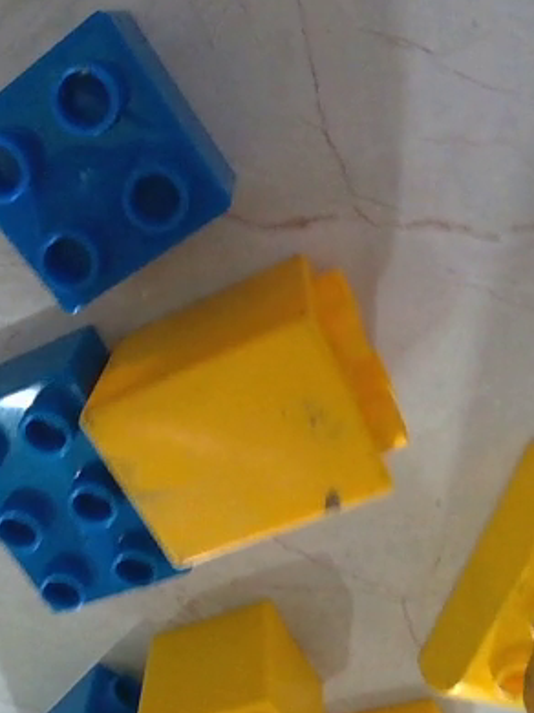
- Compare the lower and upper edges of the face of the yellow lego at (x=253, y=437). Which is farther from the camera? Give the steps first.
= Normal (right, down, forward): (-0.04, 0.40, -0.92)
Result: Lower
